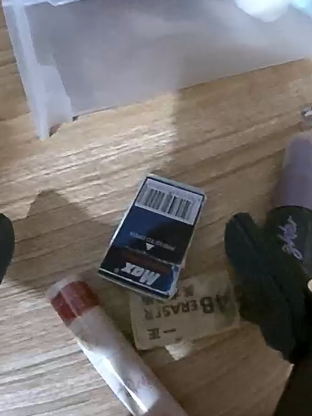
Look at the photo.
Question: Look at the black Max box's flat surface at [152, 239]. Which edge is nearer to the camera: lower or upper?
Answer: The lower edge

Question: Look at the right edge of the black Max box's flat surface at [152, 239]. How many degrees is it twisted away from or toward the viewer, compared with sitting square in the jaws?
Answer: Toward the viewer by 2 degrees

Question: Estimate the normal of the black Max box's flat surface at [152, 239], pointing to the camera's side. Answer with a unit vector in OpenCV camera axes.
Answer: (0.07, -0.57, -0.82)

